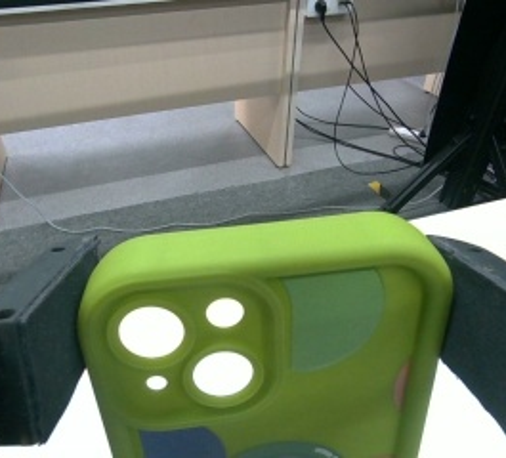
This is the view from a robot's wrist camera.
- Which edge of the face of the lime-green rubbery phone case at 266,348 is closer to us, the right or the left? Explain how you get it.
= Normal (right, down, forward): [0.11, 0.32, -0.94]
Result: left
